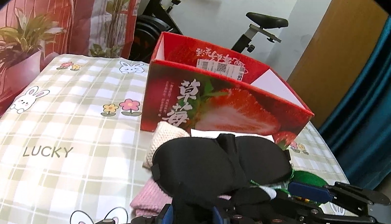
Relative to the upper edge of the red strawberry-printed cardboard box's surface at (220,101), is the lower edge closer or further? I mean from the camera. further
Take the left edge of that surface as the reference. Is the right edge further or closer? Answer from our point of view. further
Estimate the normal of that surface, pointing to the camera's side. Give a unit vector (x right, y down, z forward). [0.08, 0.57, -0.82]
